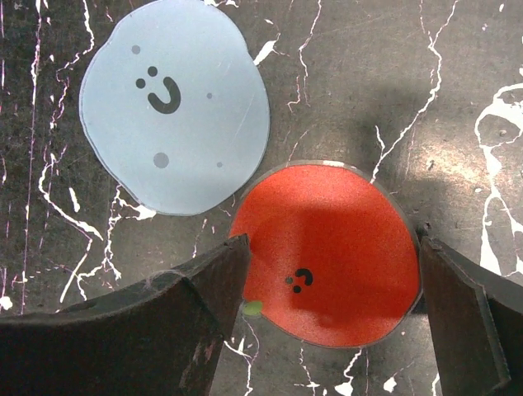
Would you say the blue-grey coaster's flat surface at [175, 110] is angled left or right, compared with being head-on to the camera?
Left

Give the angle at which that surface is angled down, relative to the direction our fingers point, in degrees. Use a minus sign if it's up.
-43

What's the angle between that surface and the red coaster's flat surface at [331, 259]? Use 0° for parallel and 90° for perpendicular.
2°

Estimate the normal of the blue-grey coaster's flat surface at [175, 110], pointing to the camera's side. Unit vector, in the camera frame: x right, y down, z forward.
(-0.31, 0.11, -0.94)

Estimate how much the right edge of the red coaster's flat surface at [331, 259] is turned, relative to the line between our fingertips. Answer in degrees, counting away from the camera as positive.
-6

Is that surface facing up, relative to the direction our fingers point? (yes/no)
Yes

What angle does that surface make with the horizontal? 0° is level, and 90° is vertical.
2°

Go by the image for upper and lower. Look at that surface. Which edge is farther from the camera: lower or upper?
Lower

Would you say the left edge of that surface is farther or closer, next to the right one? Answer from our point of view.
Farther

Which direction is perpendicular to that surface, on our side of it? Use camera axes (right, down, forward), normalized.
(-0.32, 0.15, -0.94)

